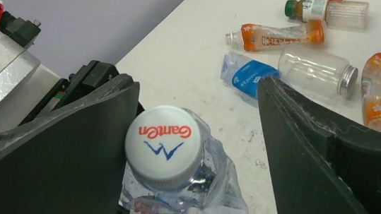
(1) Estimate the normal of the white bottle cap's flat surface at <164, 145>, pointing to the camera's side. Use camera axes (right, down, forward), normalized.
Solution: (-0.03, -0.39, -0.92)
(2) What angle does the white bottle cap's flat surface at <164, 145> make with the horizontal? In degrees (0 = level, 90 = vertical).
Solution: 21°
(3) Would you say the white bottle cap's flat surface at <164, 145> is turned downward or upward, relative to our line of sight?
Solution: Upward
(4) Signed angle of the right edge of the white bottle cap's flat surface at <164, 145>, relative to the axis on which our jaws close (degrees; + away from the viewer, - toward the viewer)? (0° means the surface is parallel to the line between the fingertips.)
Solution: 0
